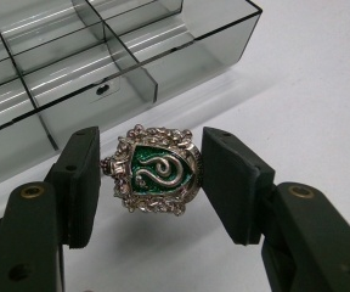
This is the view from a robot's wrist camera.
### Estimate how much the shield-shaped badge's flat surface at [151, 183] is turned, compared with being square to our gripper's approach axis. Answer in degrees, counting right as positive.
-1

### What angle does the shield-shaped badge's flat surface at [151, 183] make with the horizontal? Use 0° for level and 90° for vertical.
22 degrees

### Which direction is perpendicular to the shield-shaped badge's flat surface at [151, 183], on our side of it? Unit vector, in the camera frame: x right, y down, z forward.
(0.14, -0.10, -0.99)

